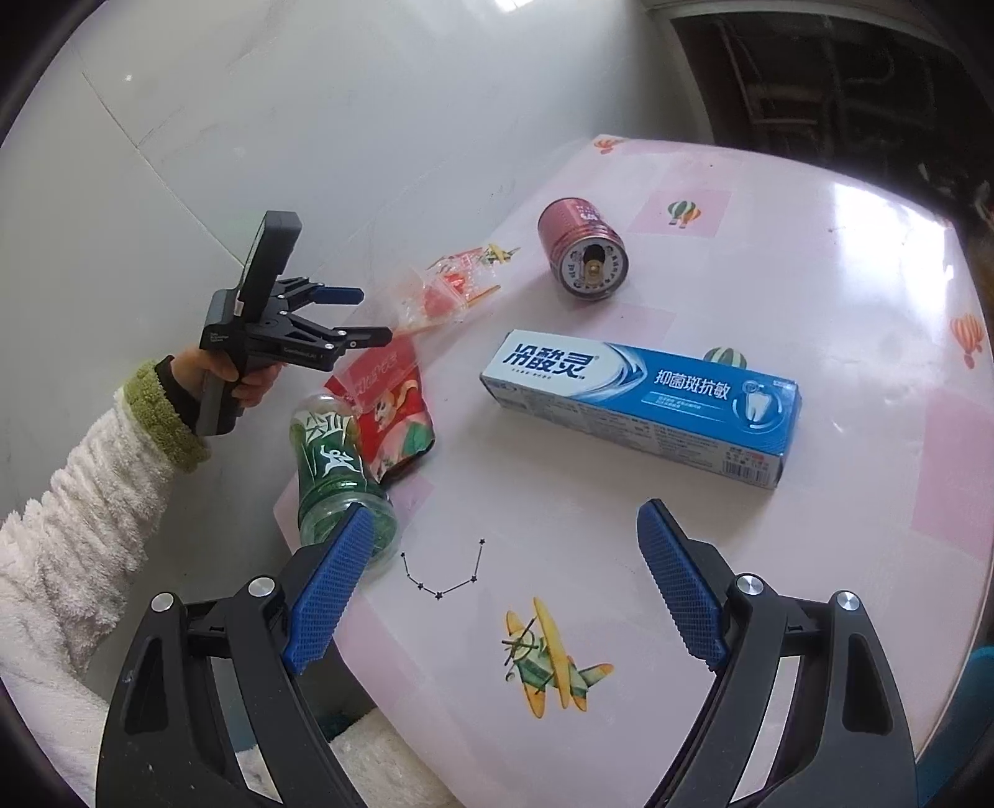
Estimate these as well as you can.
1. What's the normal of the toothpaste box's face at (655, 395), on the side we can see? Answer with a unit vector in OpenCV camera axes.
(-0.51, -0.56, -0.65)
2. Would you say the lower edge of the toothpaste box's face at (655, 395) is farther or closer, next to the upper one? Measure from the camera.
closer
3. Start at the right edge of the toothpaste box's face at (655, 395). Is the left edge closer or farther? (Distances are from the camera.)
farther
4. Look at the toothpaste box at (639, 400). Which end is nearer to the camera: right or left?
right
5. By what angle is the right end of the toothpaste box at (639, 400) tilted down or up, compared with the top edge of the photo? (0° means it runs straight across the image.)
down by 15°
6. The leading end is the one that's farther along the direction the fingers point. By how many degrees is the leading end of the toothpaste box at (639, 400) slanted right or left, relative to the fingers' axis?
left by 44°
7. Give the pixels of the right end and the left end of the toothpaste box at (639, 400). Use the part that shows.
(791, 442) and (483, 362)
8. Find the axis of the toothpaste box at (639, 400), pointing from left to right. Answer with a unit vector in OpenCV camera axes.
(0.67, 0.22, -0.71)
